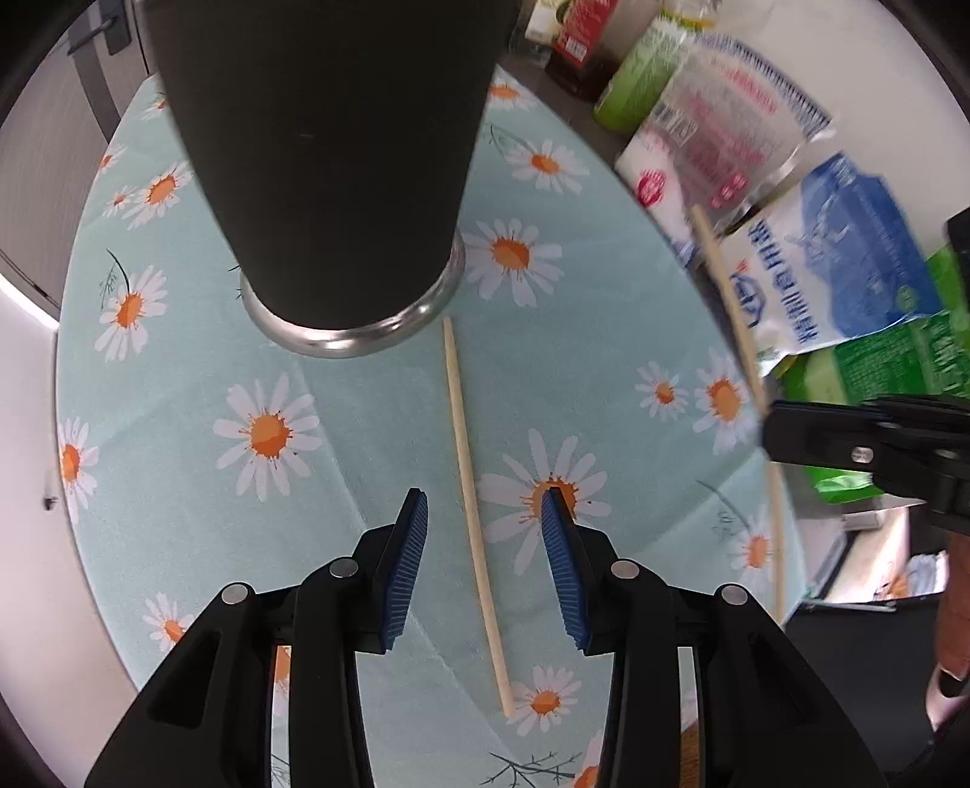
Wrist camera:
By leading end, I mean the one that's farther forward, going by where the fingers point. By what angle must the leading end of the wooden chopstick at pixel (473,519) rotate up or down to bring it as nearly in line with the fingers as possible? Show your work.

Ends: upper (445,316); lower (508,717)
Axis, lower to upper (right, down, forward): (-0.15, -0.96, 0.24)
Fingers: (0.00, -0.23, 0.97)
Result: Turn it down by 62°.

